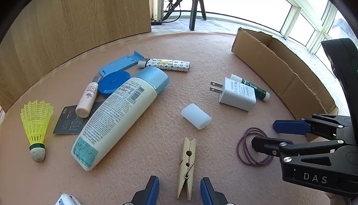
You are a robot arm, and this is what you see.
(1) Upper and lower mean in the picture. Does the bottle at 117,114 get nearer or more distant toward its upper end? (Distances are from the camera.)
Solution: more distant
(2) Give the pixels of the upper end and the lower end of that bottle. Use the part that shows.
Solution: 163,71 and 78,164
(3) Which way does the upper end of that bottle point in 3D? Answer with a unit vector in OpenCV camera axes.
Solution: x=0.55, y=-0.64, z=0.53
